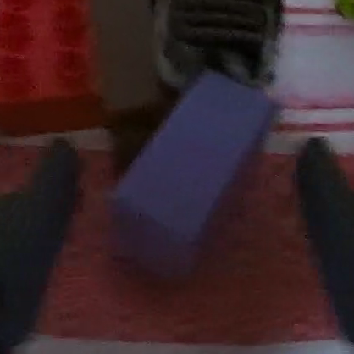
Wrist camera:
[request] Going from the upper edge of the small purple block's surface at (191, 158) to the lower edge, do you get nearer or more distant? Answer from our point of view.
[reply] Nearer.
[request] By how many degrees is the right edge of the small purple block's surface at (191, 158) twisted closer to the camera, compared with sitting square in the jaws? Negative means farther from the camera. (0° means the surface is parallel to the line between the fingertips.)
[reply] -1
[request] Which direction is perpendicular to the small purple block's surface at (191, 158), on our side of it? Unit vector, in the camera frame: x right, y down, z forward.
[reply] [0.02, -0.38, -0.92]
